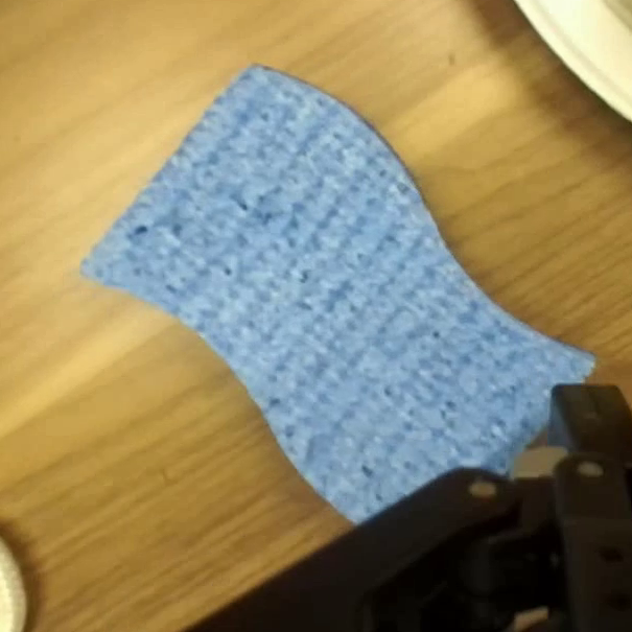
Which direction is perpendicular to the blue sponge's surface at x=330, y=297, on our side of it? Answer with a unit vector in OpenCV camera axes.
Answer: x=-0.12, y=0.00, z=-0.99
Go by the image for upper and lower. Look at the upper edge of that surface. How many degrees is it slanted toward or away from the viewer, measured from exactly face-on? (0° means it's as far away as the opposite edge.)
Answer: away from the viewer by 1°
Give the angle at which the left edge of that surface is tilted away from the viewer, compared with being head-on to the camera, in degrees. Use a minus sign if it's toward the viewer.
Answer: 6
